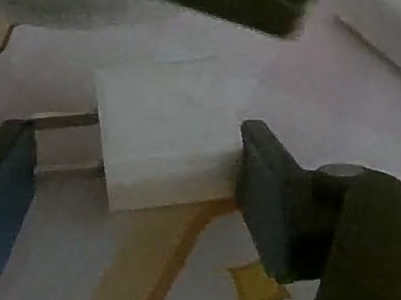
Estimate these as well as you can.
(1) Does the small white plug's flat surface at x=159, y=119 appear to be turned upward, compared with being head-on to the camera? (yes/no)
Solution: yes
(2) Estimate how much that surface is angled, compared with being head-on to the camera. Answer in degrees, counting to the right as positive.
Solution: -7
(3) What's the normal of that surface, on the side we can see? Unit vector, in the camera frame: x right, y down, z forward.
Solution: (-0.05, -0.57, -0.82)
